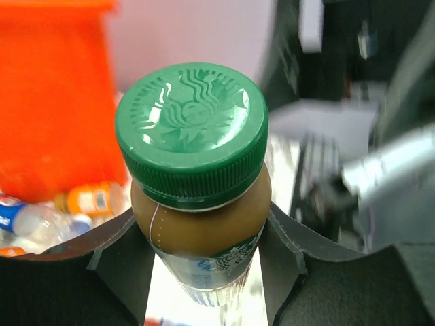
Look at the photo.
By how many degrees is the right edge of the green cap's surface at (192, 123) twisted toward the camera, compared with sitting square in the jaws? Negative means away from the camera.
1
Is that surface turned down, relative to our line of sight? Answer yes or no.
No.
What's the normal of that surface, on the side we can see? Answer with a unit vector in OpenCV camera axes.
(-0.03, -0.54, -0.84)
